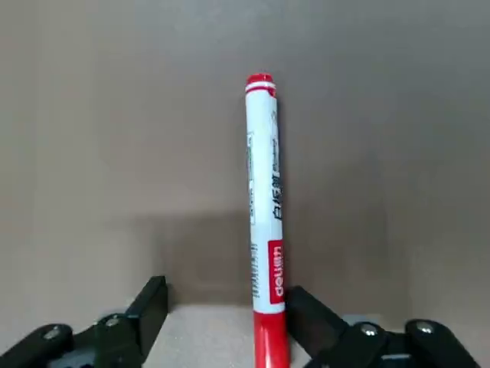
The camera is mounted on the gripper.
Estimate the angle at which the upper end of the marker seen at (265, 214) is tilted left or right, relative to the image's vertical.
2° left.
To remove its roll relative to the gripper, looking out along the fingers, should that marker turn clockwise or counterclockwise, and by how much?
Turn it 2° clockwise.
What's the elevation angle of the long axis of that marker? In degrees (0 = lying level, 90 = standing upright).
1°.
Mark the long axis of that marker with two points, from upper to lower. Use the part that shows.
(259, 73) and (271, 367)
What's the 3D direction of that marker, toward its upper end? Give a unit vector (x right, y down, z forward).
x=-0.03, y=-0.99, z=0.12
